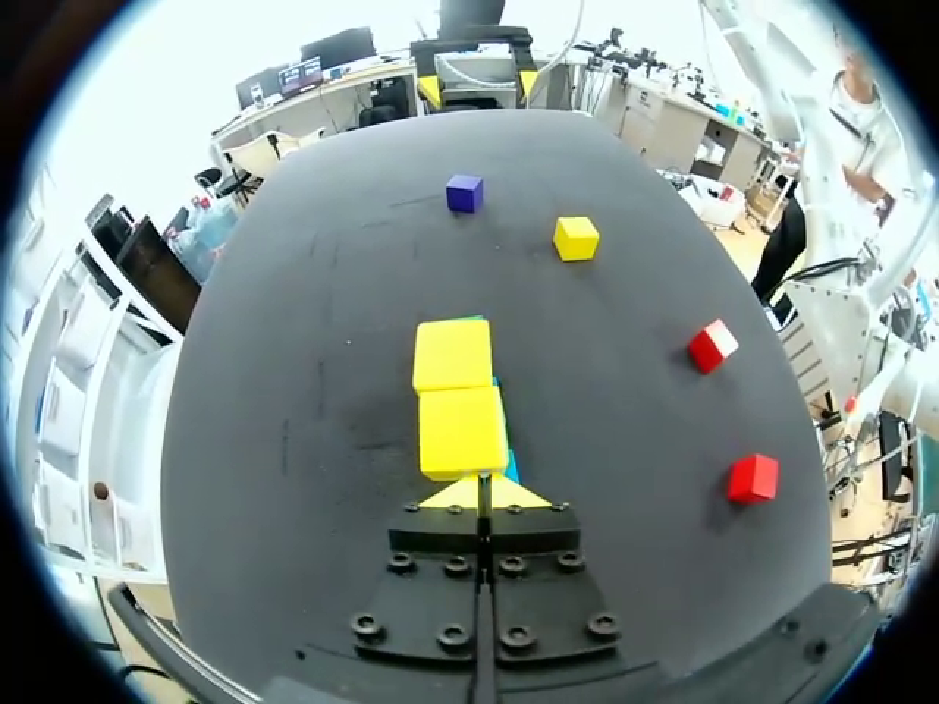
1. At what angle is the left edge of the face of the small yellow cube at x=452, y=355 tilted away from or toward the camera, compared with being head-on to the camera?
7° away
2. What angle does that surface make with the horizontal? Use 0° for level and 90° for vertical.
1°
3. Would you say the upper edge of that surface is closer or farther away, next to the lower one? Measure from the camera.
farther away
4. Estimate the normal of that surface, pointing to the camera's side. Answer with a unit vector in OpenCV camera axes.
[-0.06, -0.49, -0.87]
